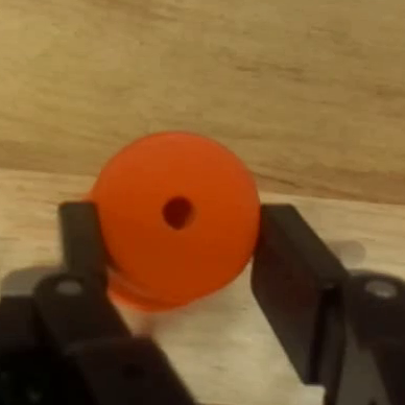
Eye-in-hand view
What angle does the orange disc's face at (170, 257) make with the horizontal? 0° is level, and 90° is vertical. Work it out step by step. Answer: Normal (right, down, forward): (0.15, -0.10, -0.98)
Up: (0.25, -0.02, -0.97)
Result: 7 degrees
